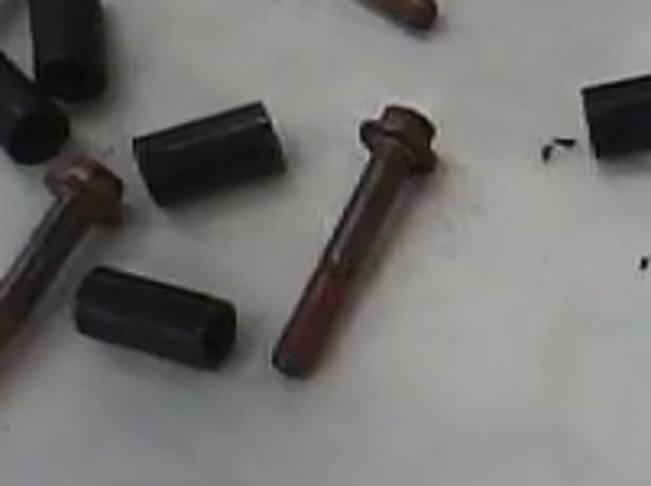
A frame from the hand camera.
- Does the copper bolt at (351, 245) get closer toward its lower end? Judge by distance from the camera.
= Yes.
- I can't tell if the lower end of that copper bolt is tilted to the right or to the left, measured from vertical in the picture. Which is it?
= Left.
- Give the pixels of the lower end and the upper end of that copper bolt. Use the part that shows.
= (287, 376) and (416, 111)
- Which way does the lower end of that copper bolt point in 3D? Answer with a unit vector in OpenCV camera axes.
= x=-0.42, y=0.84, z=-0.34
